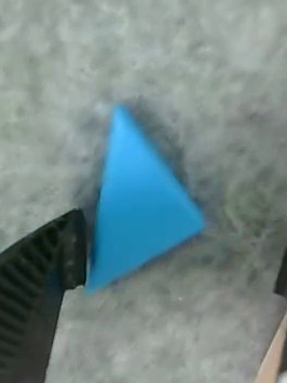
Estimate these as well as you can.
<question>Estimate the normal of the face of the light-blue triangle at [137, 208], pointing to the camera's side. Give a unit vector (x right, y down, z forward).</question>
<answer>(0.01, 0.40, -0.92)</answer>
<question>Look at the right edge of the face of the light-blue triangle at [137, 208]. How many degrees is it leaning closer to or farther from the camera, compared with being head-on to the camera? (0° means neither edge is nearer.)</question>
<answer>0°</answer>
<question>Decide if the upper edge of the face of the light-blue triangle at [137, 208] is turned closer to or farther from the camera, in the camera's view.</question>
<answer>closer</answer>
